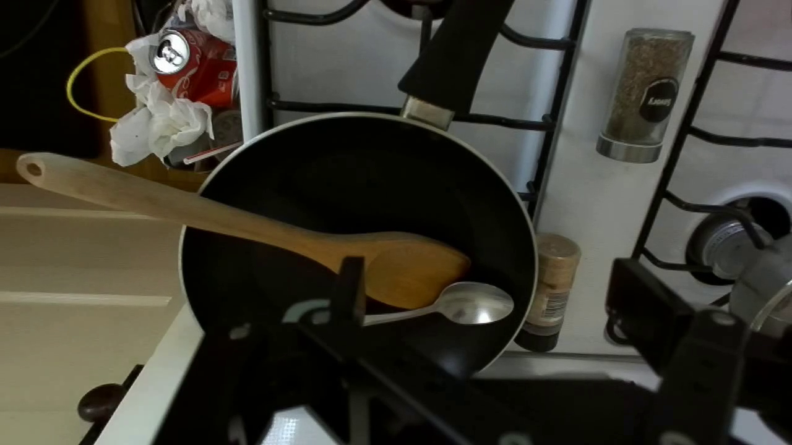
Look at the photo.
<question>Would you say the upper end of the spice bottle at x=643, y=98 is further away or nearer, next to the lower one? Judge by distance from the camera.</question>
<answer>Nearer</answer>
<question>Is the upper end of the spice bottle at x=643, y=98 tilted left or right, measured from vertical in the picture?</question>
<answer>Right</answer>
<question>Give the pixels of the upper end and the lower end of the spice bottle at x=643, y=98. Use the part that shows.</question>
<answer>x=662, y=29 and x=626, y=161</answer>
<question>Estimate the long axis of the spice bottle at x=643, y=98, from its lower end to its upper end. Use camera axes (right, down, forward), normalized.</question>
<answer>x=0.04, y=-0.90, z=-0.43</answer>
